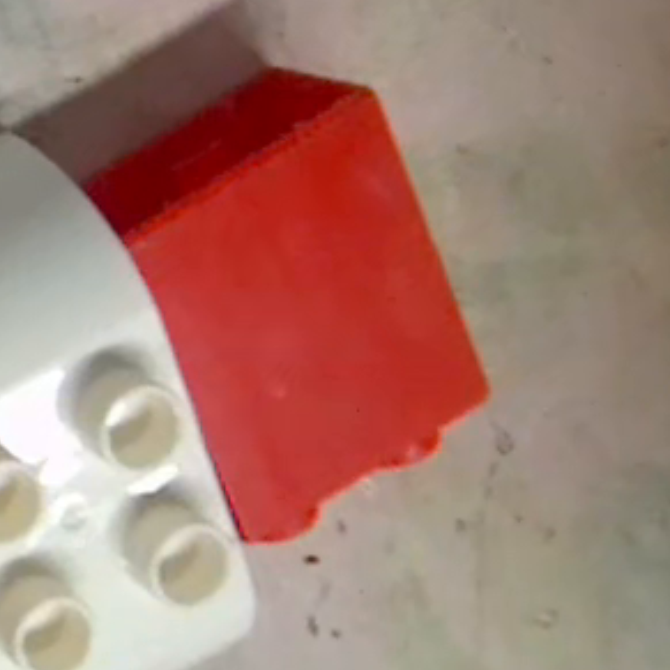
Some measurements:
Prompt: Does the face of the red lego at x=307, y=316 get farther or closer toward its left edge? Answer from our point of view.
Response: closer

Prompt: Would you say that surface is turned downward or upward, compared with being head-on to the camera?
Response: down

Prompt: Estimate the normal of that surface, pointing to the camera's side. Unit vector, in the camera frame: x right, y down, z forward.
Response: [0.62, 0.27, -0.74]

